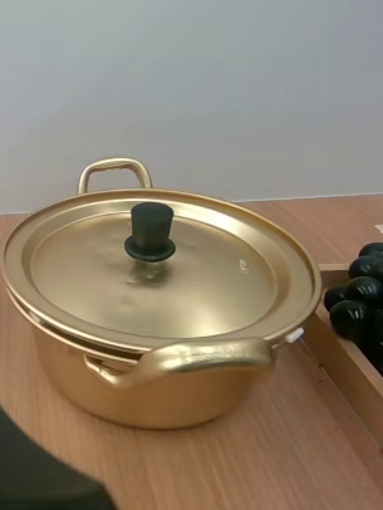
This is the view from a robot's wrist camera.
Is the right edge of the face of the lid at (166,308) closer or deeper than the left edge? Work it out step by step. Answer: Normal (right, down, forward): [0.12, -0.85, -0.51]
Result: deeper
